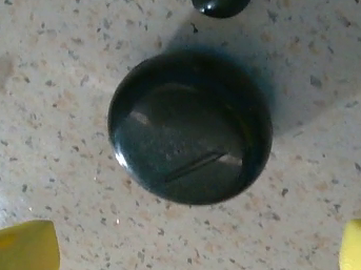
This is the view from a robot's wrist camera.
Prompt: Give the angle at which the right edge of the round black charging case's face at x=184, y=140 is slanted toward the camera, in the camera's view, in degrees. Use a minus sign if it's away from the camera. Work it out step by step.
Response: Normal (right, down, forward): x=-0.21, y=0.53, z=-0.82
Result: 14

